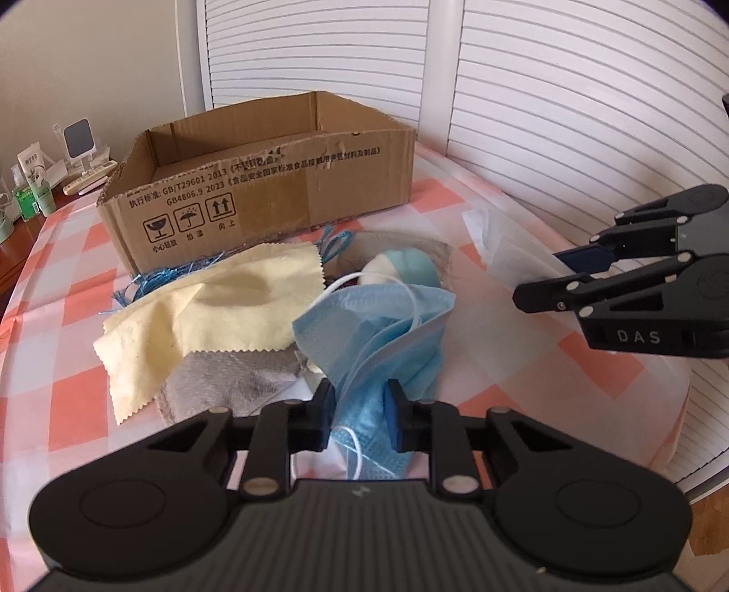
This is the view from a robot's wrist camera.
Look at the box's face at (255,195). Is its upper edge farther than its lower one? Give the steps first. Normal (right, down, forward): x=0.45, y=0.64, z=-0.62
Result: No.
